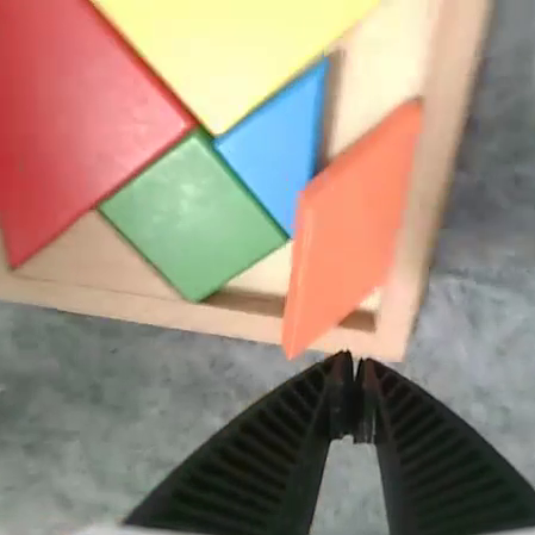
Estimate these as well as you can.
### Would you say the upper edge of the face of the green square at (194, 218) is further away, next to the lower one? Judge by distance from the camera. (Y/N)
N

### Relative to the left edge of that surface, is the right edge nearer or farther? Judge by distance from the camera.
Nearer

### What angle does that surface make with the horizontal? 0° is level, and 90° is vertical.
4°

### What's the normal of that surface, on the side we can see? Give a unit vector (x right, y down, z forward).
(-0.26, 0.46, -0.85)

